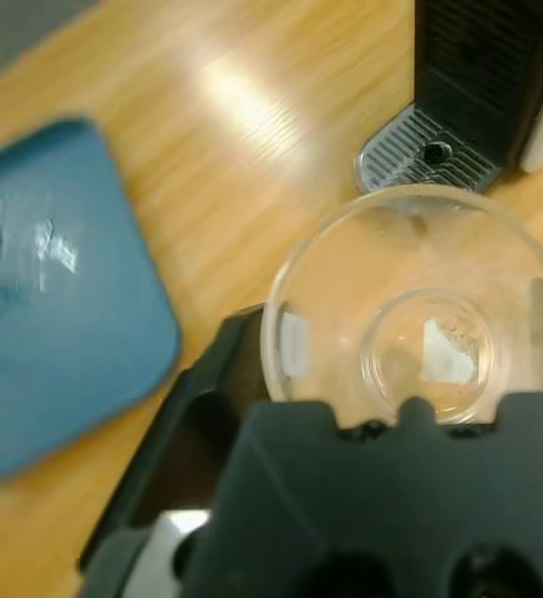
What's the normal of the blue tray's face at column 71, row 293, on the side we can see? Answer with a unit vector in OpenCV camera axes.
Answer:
(-0.35, -0.33, -0.88)
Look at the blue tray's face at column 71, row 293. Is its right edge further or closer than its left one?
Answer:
closer
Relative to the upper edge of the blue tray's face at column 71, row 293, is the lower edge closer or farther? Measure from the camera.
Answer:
closer
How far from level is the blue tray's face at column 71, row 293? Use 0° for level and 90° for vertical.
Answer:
1°
